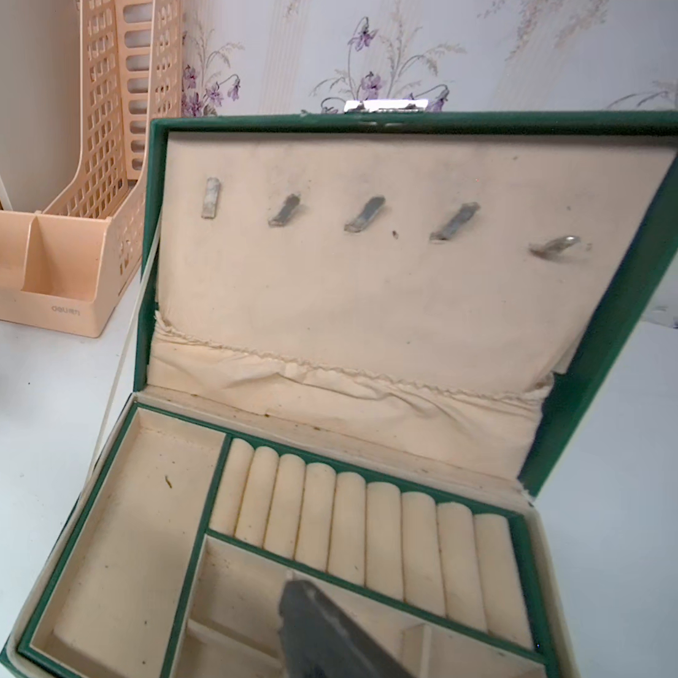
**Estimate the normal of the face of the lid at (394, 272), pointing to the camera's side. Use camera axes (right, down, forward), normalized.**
[0.04, 0.31, -0.95]

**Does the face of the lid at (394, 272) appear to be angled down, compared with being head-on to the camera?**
Yes

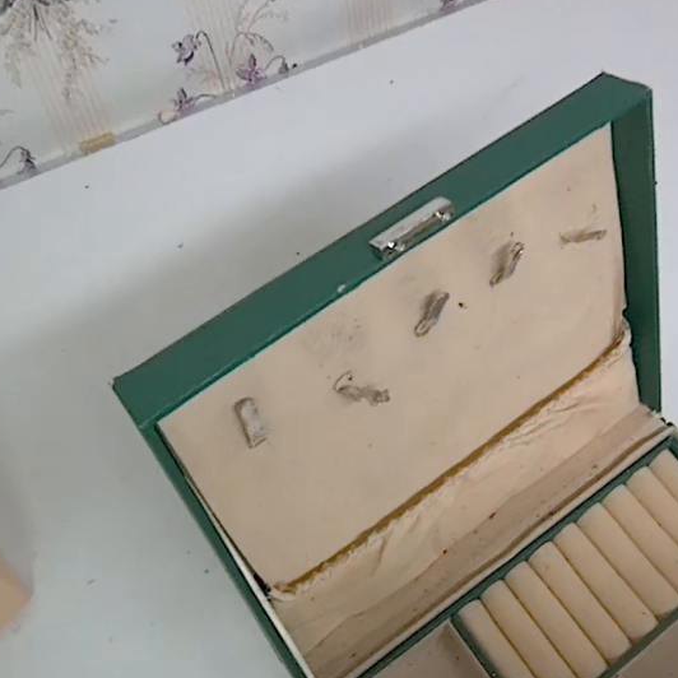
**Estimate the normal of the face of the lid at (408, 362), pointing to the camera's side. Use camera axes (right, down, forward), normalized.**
[0.50, 0.41, -0.76]

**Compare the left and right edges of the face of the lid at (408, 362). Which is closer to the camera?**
Left

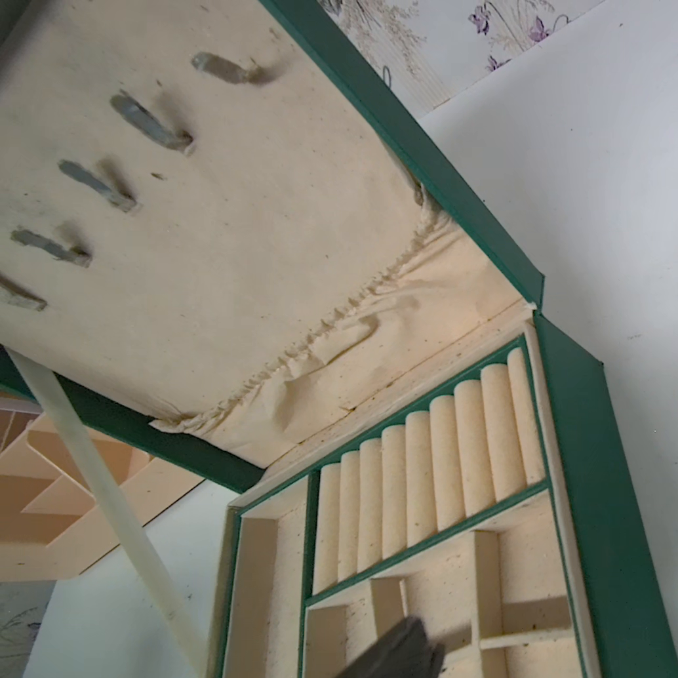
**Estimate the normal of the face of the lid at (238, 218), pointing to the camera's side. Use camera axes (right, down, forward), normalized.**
[-0.34, 0.62, -0.71]

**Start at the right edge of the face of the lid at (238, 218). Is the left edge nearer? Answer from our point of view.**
No

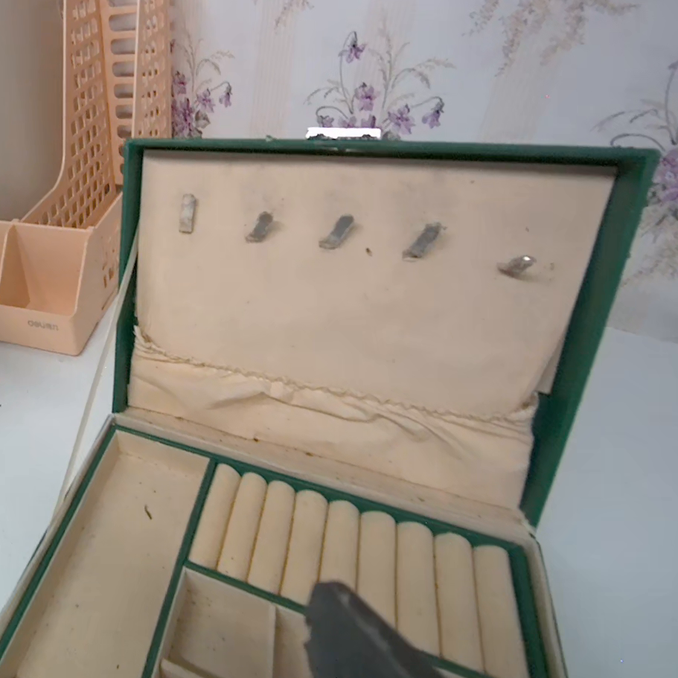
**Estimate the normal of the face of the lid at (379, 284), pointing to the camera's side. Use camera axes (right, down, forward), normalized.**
[-0.01, 0.28, -0.96]

